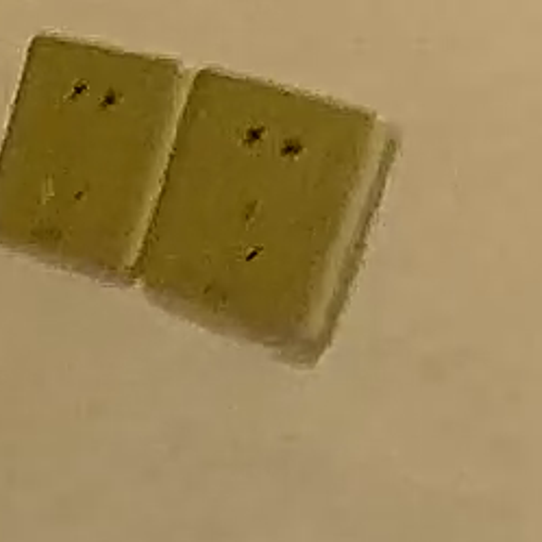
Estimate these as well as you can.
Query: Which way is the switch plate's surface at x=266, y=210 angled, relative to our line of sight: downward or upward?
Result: Upward.
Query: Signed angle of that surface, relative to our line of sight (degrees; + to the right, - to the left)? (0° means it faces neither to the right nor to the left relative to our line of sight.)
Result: -38
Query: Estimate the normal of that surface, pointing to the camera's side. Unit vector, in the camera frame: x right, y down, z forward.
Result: (-0.59, -0.24, -0.77)
